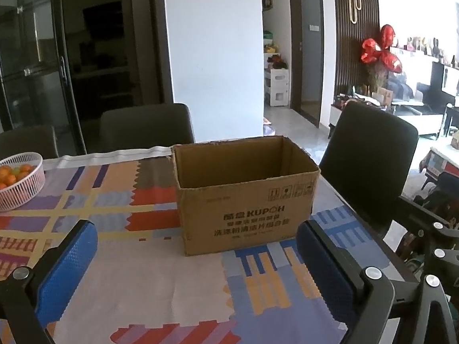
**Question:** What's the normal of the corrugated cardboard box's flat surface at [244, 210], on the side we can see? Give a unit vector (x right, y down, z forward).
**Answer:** x=0.22, y=0.53, z=-0.82

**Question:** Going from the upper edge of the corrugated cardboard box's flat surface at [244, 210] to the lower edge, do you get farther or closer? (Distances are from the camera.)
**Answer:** farther

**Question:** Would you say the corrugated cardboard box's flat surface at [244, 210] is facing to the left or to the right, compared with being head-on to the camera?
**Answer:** to the right

